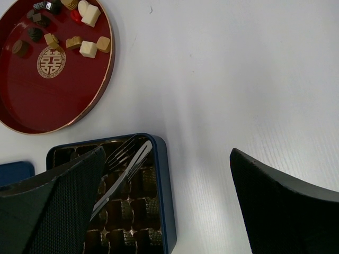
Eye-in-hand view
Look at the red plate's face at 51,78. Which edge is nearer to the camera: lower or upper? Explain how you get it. Normal (right, down, forward): x=-0.25, y=-0.11, z=-0.96
Result: Lower.
